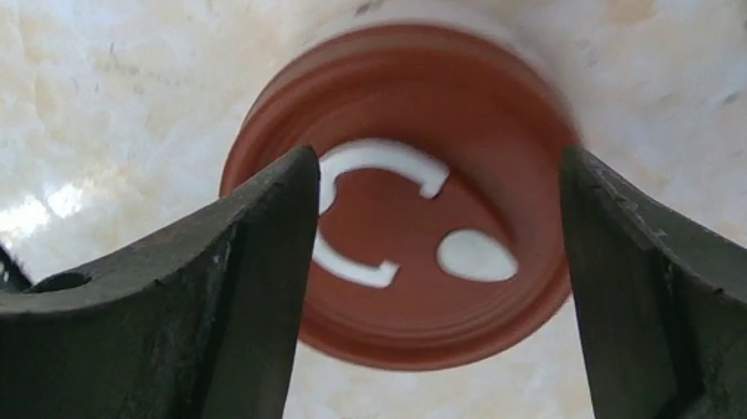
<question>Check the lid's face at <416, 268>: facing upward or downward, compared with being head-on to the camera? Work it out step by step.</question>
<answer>Normal (right, down, forward): (-0.08, 0.53, -0.85)
Result: downward</answer>
